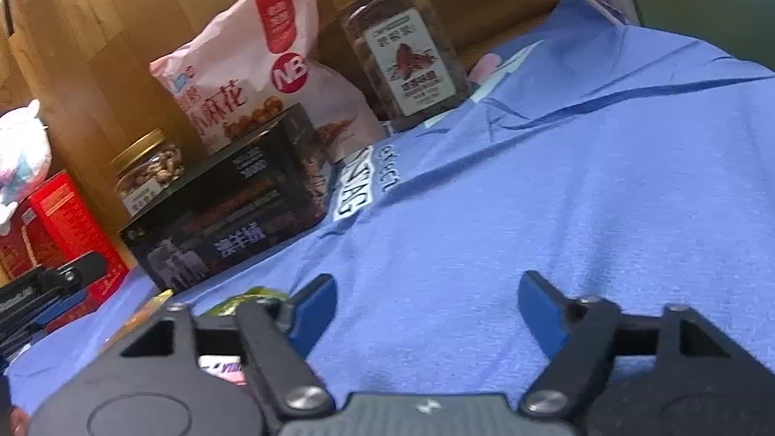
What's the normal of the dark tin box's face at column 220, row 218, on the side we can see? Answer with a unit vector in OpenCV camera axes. [0.01, 0.45, -0.90]
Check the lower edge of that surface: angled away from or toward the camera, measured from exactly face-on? away
